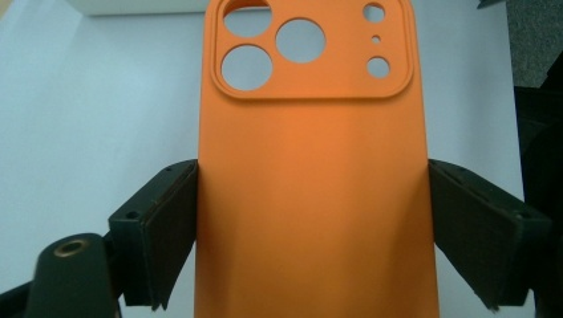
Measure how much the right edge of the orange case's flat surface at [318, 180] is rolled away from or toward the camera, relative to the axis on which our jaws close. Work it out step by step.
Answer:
Normal (right, down, forward): x=0.00, y=-0.13, z=-0.99
Line between the fingertips: x=1.00, y=0.00, z=0.00
Result: 0 degrees
